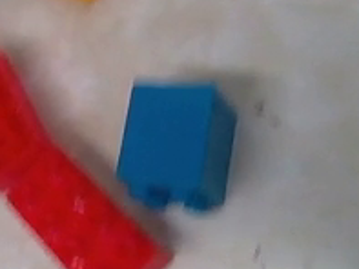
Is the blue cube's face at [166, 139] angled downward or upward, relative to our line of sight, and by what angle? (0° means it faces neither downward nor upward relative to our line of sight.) upward by 18 degrees
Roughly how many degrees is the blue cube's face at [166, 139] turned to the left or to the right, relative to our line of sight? to the left by 20 degrees
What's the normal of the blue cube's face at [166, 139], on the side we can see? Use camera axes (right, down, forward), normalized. (-0.32, -0.29, -0.90)
